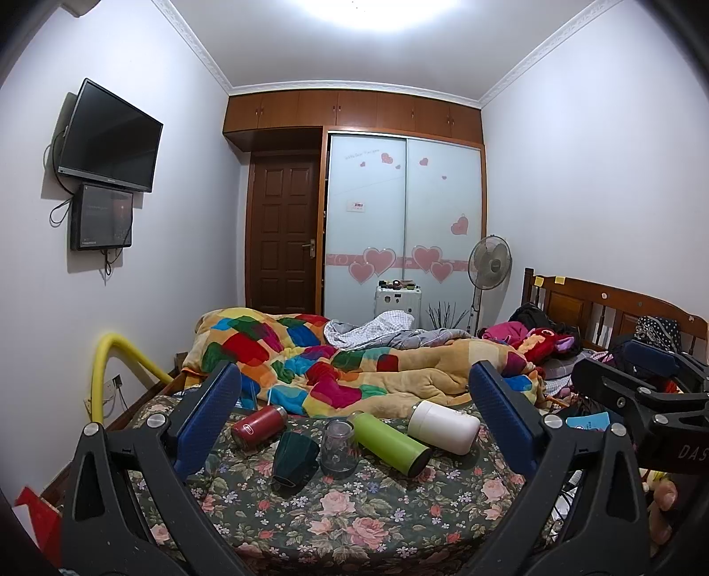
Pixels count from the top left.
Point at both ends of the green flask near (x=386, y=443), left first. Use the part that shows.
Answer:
(x=351, y=415) and (x=423, y=469)
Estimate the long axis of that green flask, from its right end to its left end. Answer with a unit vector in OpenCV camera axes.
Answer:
[-0.61, -0.19, 0.77]
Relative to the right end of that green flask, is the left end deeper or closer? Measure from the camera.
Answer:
Deeper
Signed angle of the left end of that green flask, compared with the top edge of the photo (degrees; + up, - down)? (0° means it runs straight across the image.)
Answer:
37
